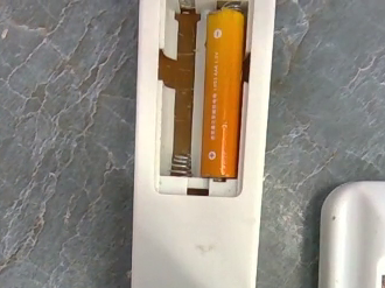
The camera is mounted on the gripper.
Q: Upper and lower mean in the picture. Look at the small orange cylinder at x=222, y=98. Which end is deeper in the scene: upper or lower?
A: The upper end.
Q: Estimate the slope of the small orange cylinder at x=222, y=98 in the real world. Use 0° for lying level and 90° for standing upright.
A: 1 degree.
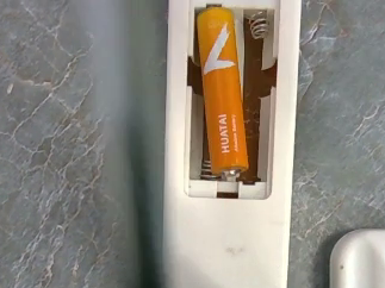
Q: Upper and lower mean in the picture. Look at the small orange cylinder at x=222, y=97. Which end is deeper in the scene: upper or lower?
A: The upper end.
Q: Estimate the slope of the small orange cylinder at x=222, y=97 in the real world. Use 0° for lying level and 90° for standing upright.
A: 4 degrees.
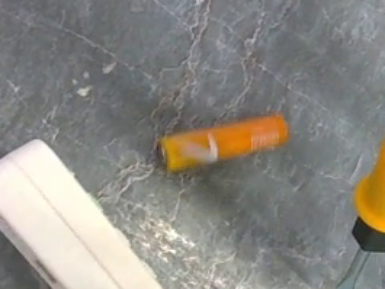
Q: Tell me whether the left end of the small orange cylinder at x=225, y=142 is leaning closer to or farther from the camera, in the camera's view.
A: Closer to the camera.
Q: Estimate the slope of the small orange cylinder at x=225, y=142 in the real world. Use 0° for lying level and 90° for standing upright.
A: 3 degrees.
